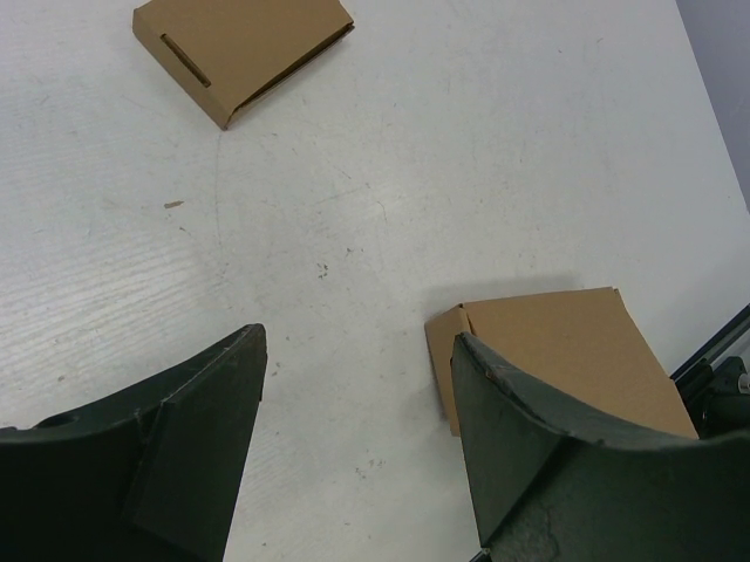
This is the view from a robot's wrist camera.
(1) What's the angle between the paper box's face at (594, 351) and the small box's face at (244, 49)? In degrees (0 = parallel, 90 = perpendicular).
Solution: 23 deg.
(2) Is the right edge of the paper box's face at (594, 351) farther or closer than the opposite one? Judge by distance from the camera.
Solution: Farther.
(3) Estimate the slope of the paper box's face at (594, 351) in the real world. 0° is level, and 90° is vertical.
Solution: 23 deg.
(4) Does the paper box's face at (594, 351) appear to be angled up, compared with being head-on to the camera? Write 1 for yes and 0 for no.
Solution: 1
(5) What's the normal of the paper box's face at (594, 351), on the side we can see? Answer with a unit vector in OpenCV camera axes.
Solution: x=0.32, y=-0.49, z=-0.81
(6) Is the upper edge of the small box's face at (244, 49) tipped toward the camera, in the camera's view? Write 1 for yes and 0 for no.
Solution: 0
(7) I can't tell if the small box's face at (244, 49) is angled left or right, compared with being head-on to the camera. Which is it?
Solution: Right.
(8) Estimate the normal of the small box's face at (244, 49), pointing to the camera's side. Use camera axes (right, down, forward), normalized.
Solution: x=0.45, y=-0.11, z=-0.89
